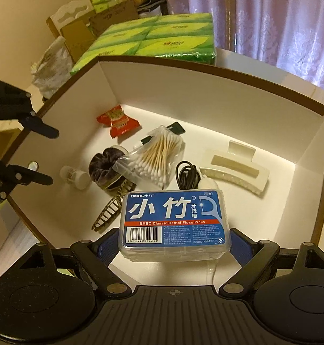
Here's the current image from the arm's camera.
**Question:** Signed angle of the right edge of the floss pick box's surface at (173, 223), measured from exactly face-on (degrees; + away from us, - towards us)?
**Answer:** -1

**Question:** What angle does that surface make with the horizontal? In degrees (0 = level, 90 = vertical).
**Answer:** 13°

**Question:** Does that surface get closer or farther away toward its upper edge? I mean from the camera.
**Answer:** farther away

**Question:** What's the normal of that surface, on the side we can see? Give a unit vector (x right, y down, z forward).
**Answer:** [-0.07, -0.65, -0.76]

